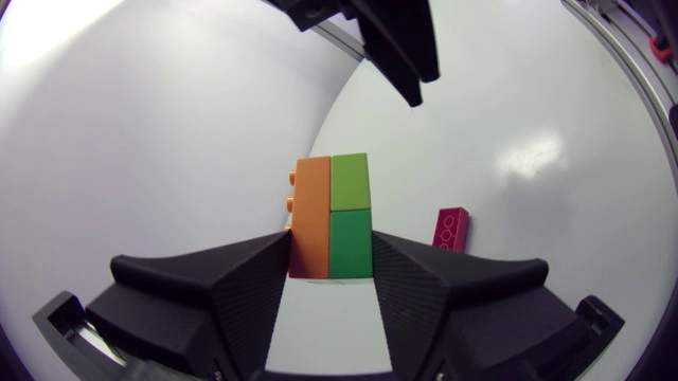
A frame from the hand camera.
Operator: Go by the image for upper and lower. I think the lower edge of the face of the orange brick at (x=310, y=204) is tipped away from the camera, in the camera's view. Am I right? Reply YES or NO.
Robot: NO
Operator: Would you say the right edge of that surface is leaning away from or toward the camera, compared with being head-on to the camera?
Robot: toward the camera
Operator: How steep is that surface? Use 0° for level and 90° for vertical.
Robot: 50 degrees
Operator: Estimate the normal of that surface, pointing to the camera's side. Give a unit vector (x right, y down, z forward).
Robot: [-0.12, -0.34, -0.93]
